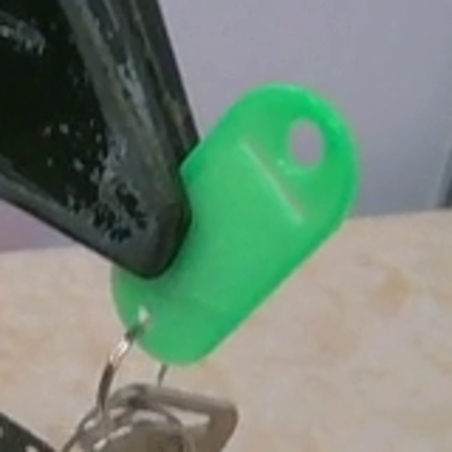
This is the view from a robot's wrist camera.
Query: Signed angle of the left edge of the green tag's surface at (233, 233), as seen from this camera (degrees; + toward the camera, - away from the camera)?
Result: -38
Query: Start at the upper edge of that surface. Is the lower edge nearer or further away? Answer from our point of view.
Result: Further away.
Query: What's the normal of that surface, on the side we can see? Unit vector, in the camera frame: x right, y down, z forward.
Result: x=-0.61, y=0.12, z=-0.78
